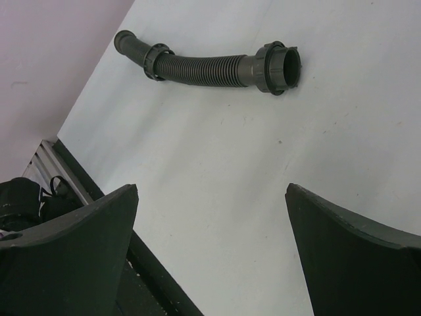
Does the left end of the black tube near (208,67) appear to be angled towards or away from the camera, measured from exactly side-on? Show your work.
Ends: left (114,58); right (299,77)
Axis, right to left (right, down, forward): x=-0.72, y=-0.29, z=0.63
Result: Away
